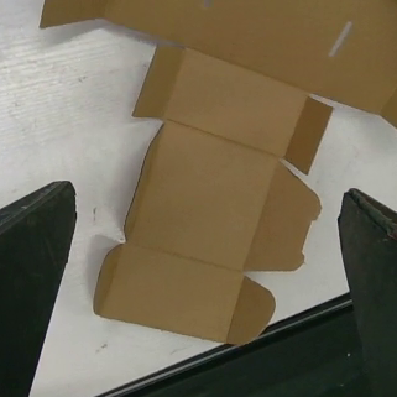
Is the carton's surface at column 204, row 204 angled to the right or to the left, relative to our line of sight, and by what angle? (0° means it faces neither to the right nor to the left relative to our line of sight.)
To the right by 11 deg.
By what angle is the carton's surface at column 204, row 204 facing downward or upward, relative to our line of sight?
Downward by 14 deg.
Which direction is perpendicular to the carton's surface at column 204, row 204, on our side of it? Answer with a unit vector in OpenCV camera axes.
[0.17, 0.23, -0.96]
